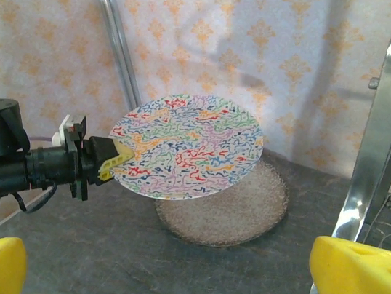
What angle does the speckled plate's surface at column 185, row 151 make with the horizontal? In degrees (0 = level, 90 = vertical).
6°

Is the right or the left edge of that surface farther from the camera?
Left

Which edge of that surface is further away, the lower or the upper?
Upper

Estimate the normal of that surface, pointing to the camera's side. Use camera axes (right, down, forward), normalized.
(-0.10, -0.73, -0.68)

